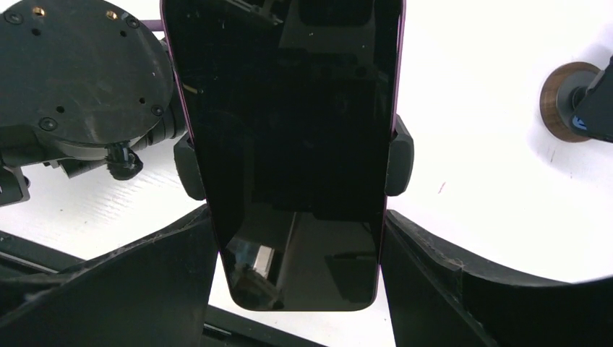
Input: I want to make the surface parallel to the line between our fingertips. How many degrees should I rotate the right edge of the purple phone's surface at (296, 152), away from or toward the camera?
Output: turn it away from the camera by 2°
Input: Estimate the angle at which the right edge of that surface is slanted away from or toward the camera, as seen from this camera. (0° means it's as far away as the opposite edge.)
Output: toward the camera by 4°
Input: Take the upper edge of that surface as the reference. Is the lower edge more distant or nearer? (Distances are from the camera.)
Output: more distant
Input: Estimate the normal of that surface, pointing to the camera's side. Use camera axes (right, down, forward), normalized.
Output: (-0.03, 0.50, -0.86)
